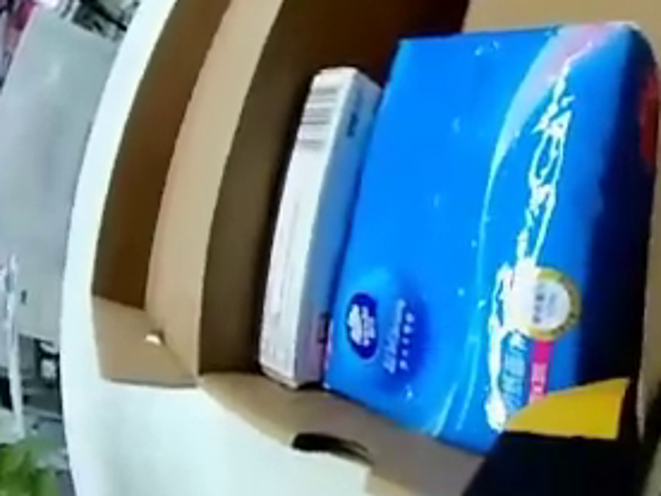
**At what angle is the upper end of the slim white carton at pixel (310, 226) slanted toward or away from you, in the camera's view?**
Away by 3°.

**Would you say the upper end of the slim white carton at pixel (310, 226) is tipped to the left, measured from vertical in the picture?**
No.

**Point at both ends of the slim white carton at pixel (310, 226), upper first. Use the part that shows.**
(354, 68) and (288, 387)

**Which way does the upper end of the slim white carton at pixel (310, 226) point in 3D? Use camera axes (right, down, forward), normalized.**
(0.22, -0.97, 0.02)

